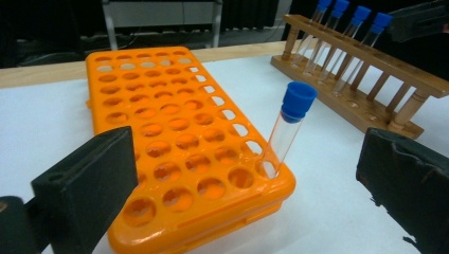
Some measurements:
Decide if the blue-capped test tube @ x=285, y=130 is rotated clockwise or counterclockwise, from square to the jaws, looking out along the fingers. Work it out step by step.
Ends: lower x=264, y=176; upper x=307, y=84
Axis, upper to lower (right, down, forward): x=-0.16, y=0.72, z=0.67
Fingers: x=0.00, y=-0.30, z=0.95
Result: CW
